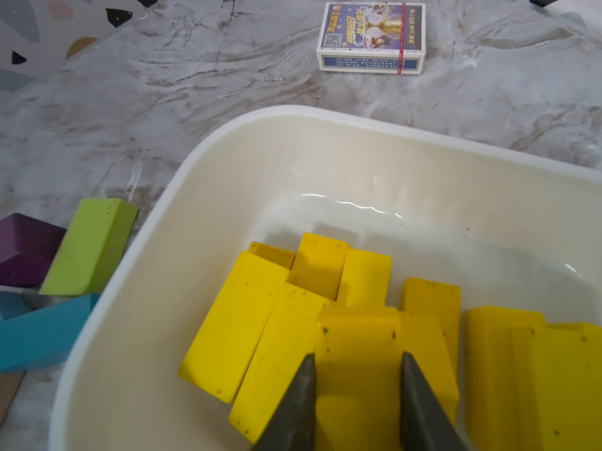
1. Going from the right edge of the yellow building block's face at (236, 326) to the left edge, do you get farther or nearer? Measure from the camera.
Farther.
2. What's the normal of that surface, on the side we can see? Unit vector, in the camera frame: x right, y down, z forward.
(-0.26, -0.36, -0.90)
